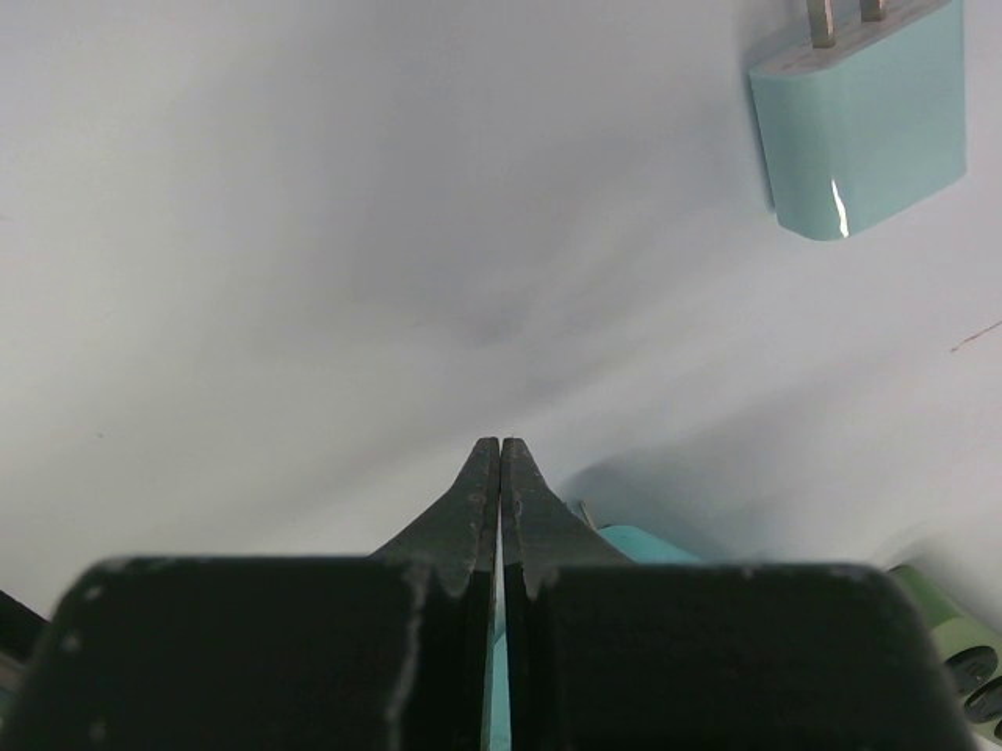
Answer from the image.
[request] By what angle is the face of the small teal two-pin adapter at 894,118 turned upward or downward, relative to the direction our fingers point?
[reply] 26 degrees upward
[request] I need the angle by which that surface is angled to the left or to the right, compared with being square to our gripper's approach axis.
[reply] 14 degrees to the right
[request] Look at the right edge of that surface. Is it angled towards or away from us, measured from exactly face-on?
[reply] away from us
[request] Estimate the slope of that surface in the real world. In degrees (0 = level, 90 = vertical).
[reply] 5 degrees
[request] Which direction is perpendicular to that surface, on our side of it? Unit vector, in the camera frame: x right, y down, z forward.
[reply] x=0.21, y=0.40, z=-0.89
